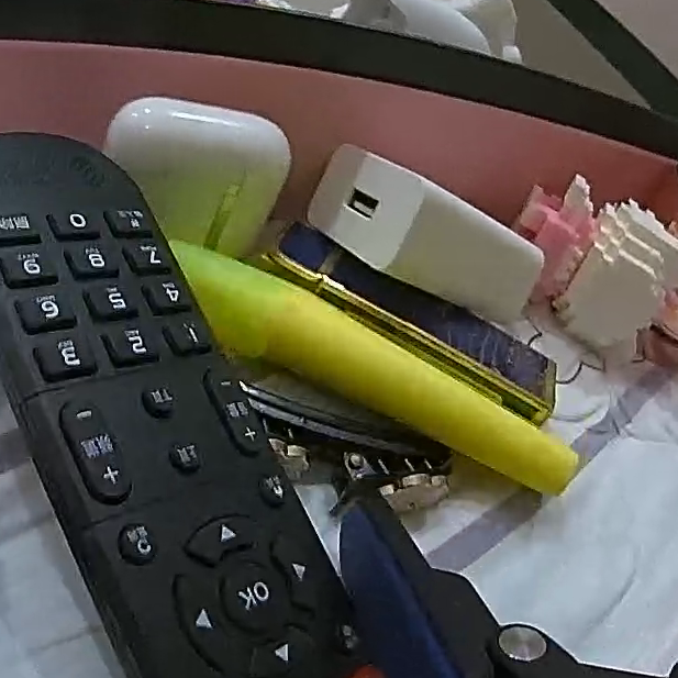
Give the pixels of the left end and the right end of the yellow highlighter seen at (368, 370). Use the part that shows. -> (158, 261) and (572, 483)
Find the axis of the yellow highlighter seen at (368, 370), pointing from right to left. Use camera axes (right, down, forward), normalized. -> x=-0.89, y=-0.46, z=-0.03
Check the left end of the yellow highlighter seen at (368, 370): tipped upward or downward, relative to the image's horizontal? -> Upward.
